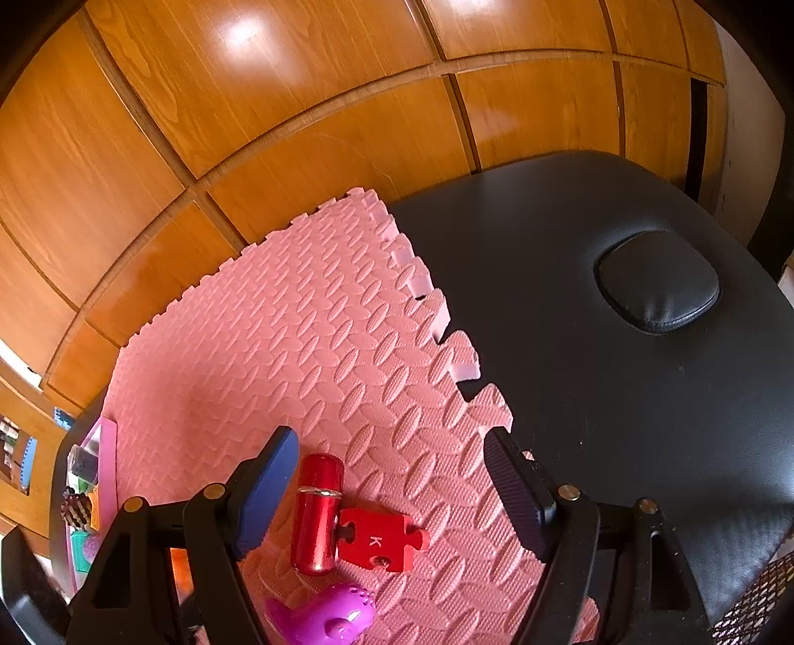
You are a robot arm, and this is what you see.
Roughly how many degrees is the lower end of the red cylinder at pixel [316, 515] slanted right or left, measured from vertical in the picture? 7 deg left
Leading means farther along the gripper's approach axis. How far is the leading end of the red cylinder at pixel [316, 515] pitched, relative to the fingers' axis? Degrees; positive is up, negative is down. 44
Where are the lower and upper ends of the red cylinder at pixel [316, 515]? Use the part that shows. [309, 575] and [325, 453]
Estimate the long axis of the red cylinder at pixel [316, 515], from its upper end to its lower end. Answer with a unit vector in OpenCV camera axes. [-0.08, 0.81, -0.58]
